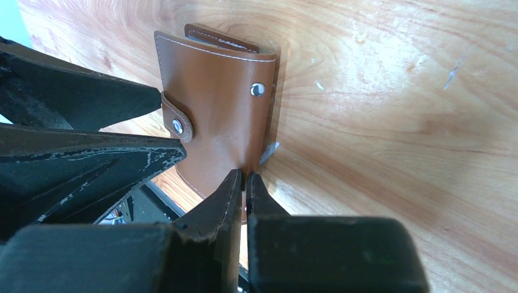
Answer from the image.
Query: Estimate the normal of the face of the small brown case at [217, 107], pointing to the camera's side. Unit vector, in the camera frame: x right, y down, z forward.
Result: [-0.62, 0.39, -0.68]
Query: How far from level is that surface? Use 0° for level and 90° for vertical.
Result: 4°.
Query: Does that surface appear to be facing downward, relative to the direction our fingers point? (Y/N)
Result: N
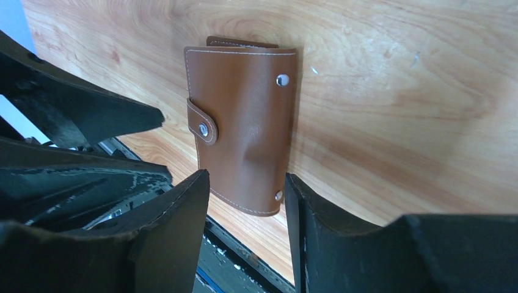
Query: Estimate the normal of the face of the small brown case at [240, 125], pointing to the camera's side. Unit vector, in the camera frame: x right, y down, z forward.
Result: [-0.56, 0.32, -0.76]
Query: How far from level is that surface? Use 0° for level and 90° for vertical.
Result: 6°.
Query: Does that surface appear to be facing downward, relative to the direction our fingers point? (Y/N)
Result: N
